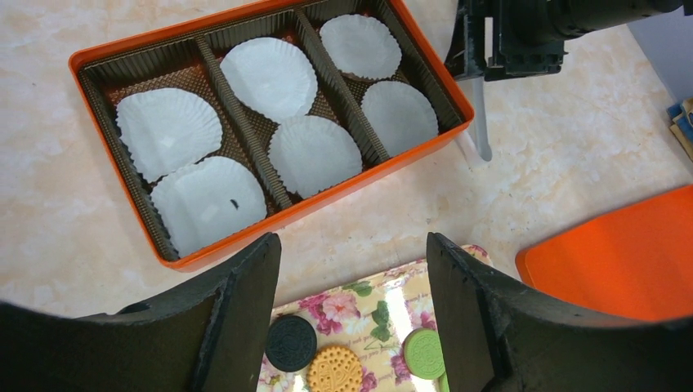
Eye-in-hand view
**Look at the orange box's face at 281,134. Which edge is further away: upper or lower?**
the upper edge

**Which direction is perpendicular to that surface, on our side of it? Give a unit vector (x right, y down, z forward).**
(0.16, -0.24, -0.96)

